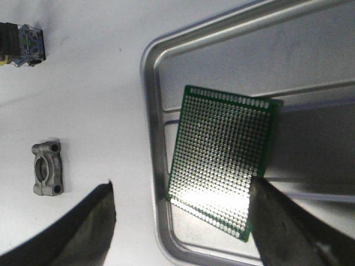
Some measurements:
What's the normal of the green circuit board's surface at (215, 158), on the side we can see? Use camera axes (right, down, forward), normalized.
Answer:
[-0.61, 0.06, -0.79]
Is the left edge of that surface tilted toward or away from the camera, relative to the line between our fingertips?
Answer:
Away.
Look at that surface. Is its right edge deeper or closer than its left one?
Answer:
Closer.
